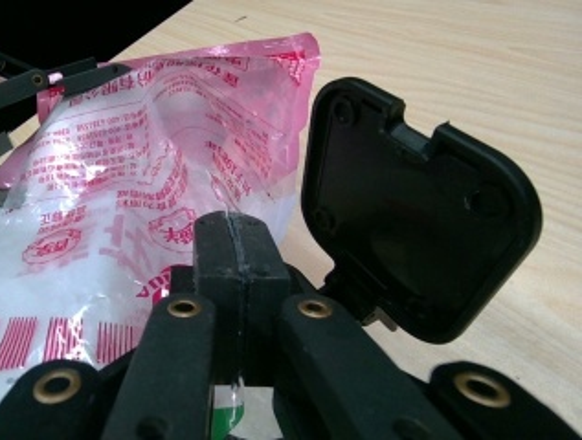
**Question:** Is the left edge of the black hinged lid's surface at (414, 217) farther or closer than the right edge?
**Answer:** farther

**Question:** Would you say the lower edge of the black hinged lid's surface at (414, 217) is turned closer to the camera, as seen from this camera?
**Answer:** no

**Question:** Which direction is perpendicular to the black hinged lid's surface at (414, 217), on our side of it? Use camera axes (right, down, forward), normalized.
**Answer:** [-0.82, 0.39, -0.43]

